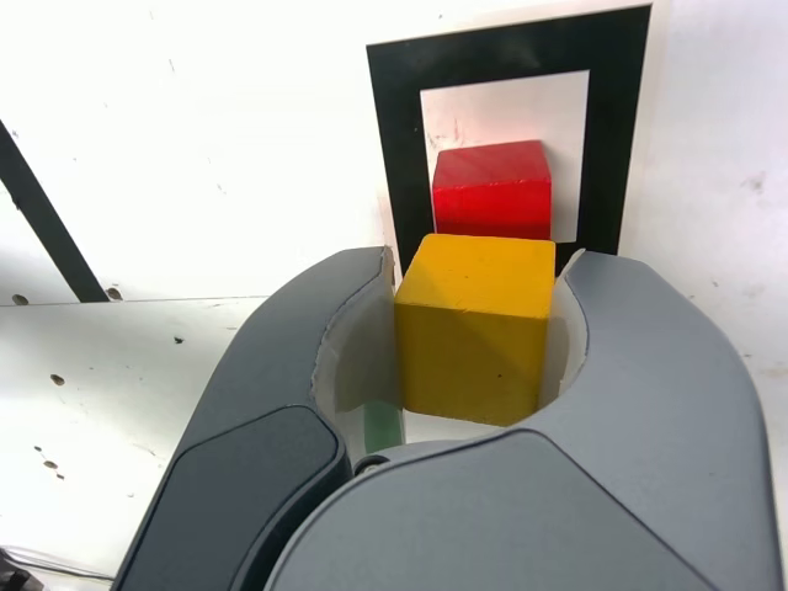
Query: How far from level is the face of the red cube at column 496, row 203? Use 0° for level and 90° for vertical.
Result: 2 degrees
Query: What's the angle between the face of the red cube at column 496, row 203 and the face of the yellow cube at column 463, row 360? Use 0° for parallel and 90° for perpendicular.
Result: 12 degrees
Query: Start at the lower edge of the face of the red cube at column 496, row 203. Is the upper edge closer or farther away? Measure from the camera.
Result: Closer
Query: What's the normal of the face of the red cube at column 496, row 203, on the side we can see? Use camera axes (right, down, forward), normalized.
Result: [-0.14, 0.55, -0.83]
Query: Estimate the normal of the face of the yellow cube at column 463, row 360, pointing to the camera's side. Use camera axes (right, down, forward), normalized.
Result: [-0.27, 0.39, -0.88]
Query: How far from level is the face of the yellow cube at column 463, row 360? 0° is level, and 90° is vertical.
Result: 14 degrees
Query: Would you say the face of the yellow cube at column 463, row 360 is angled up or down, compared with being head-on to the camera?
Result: Down
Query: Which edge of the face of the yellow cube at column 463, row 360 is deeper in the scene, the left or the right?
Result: The left edge
